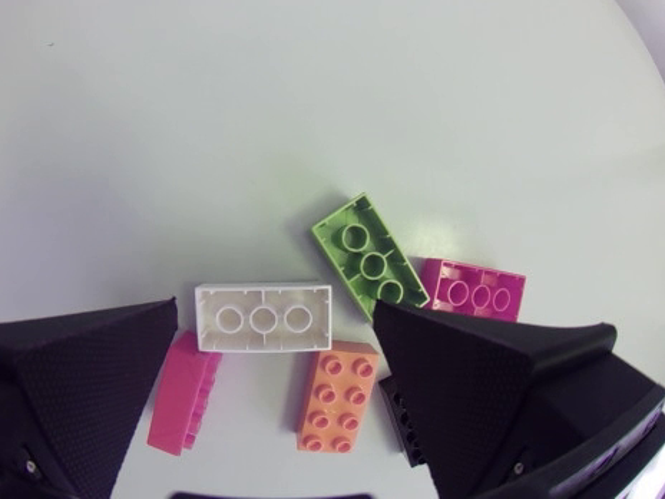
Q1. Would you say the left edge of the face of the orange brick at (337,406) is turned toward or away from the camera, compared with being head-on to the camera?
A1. toward

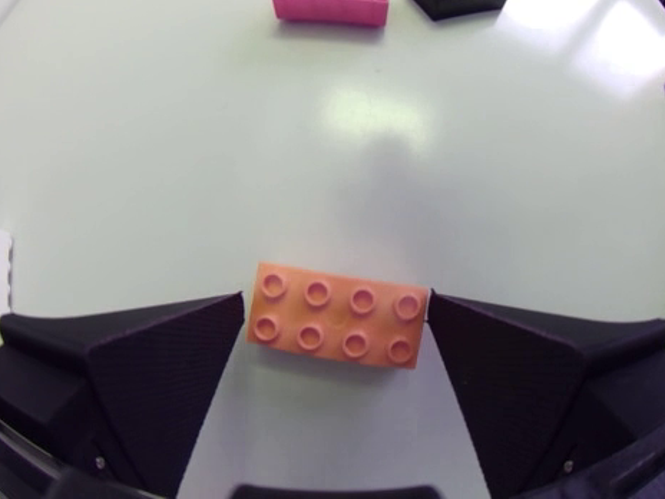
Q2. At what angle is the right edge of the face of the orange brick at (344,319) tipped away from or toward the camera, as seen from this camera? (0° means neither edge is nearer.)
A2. toward by 4°

